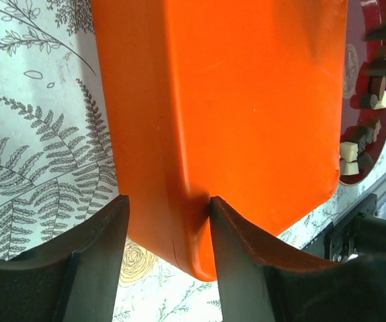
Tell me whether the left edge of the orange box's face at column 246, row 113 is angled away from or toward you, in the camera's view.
toward
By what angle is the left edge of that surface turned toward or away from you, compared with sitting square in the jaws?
39° toward
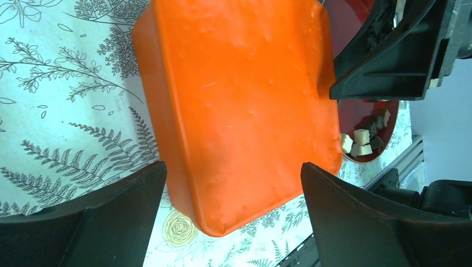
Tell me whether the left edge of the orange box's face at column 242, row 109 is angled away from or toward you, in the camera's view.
toward
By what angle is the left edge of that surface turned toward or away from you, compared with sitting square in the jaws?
37° toward
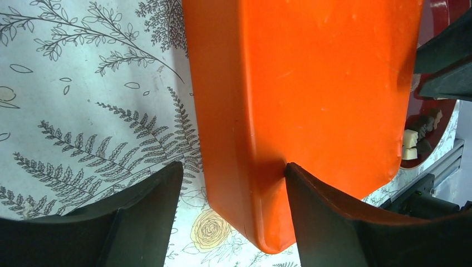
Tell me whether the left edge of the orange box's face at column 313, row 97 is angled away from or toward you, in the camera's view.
toward
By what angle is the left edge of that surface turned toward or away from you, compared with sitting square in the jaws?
33° toward
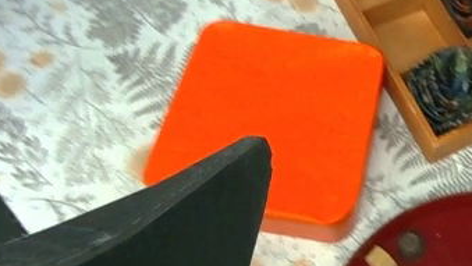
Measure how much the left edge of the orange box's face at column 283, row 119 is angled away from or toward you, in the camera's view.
8° away
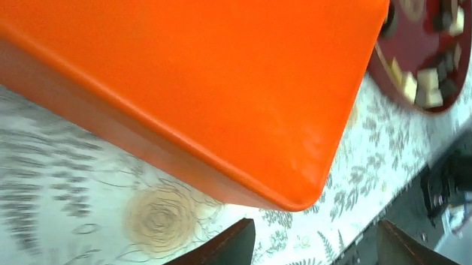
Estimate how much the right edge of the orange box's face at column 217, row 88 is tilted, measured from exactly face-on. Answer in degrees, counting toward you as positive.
-31
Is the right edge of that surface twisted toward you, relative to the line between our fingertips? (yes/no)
no
